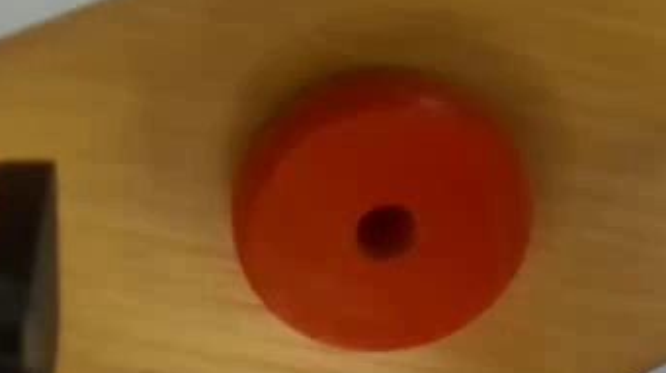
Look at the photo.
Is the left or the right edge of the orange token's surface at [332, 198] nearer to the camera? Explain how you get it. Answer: Normal (right, down, forward): x=0.14, y=0.49, z=-0.86
Result: Left.
